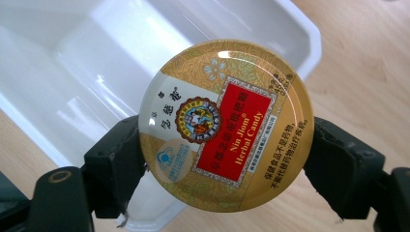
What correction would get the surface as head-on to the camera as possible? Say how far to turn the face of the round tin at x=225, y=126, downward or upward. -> turn it 8° up
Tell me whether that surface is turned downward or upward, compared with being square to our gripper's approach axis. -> up
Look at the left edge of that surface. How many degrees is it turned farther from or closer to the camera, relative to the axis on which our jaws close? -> 1° farther
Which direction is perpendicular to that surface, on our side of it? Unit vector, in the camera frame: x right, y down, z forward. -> (-0.02, 0.09, -1.00)
